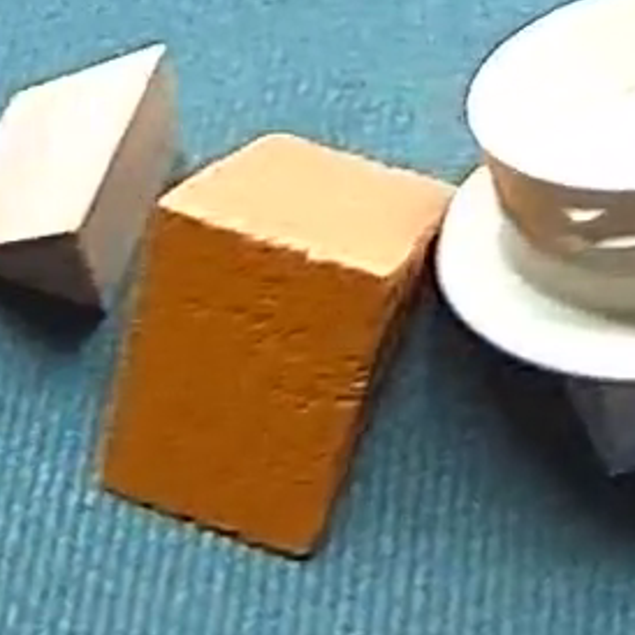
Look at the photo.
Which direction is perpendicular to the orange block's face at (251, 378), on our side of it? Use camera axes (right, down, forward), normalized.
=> [-0.25, 0.33, -0.91]
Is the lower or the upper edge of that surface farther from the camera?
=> the lower edge
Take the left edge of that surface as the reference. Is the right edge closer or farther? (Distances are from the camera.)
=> closer
